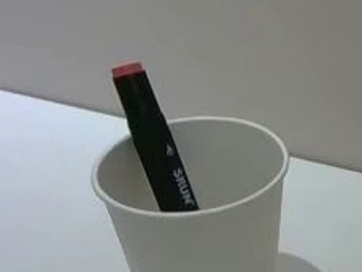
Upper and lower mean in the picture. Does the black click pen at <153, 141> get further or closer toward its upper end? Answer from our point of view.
Closer.
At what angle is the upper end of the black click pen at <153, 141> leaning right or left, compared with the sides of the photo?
Left by 21 degrees.
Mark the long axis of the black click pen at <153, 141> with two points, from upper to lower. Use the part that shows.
<125, 65> and <181, 215>
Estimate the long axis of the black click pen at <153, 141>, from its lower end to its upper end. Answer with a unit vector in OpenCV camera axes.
(-0.31, -0.93, -0.19)
